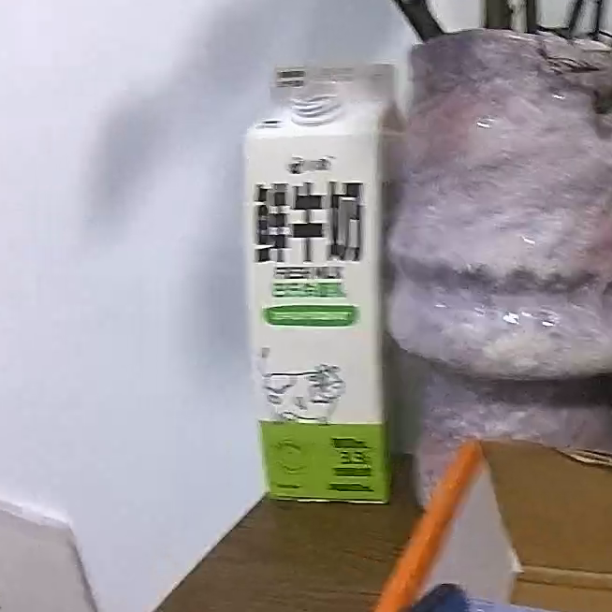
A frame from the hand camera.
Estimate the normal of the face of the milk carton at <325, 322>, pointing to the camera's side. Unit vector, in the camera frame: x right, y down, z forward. (-0.30, 0.23, -0.93)
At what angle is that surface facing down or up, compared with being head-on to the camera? 15 deg down
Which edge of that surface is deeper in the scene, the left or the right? left
